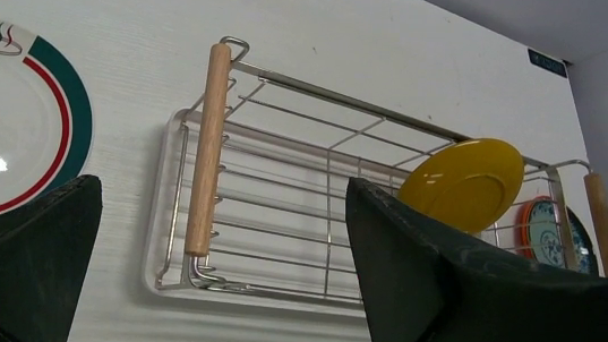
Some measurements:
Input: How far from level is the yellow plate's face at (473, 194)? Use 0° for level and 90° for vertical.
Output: 51 degrees.
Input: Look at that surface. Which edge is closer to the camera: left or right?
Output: The left edge.
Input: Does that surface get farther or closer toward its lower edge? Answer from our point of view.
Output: Farther.
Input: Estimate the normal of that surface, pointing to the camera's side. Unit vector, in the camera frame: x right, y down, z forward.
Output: [0.31, 0.58, -0.75]
